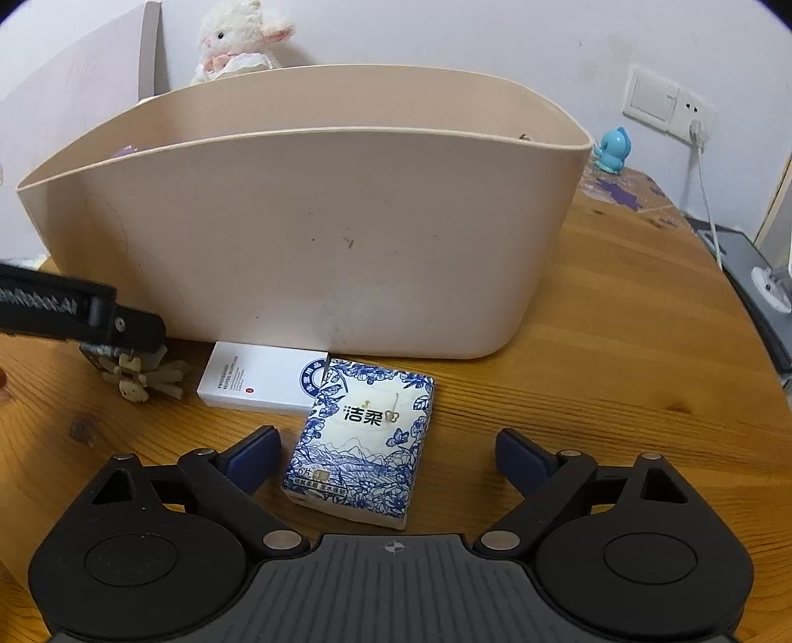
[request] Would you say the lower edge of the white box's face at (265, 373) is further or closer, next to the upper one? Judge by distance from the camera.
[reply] Closer.
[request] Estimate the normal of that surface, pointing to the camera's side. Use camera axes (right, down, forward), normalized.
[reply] (0.04, -0.69, -0.72)
